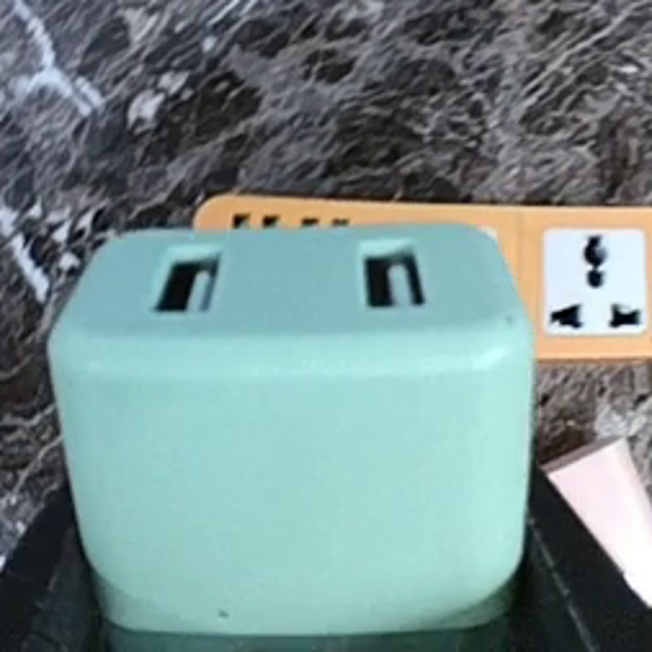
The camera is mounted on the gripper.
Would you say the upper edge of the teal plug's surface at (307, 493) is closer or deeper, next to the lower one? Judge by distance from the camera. closer
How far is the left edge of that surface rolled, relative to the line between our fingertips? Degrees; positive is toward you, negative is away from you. -1
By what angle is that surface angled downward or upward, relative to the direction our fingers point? upward by 15°
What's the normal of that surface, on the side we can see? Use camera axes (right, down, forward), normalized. (0.01, 0.46, -0.89)
